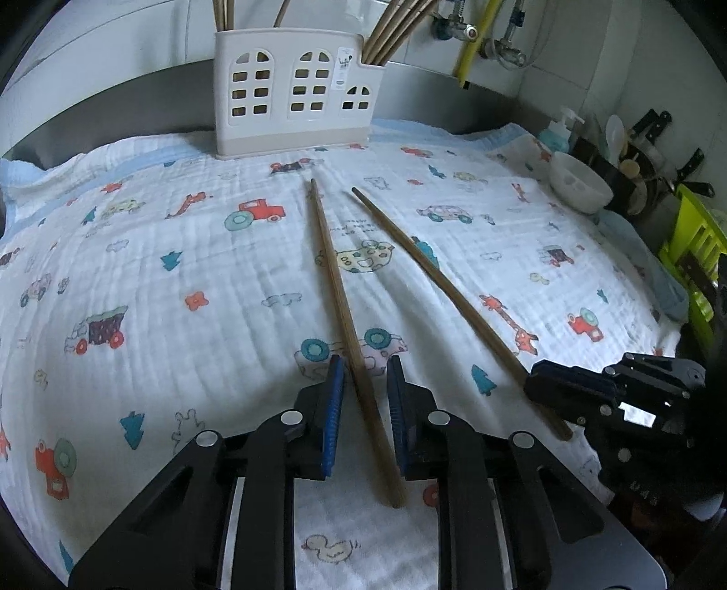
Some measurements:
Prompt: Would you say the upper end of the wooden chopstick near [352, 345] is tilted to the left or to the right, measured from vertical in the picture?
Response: To the left

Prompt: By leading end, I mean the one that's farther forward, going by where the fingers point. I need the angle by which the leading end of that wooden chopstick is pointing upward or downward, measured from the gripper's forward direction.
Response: 38 degrees upward

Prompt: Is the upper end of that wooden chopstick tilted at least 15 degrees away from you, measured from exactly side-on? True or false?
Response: True

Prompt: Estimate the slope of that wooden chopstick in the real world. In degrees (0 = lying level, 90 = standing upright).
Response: 1 degree

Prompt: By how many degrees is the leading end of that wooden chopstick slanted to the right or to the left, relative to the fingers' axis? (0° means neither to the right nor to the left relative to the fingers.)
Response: 18 degrees to the left

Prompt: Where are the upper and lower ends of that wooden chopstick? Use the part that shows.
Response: [312, 179] and [398, 507]

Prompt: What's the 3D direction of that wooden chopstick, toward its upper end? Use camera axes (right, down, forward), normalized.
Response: x=-0.24, y=-0.78, z=0.58

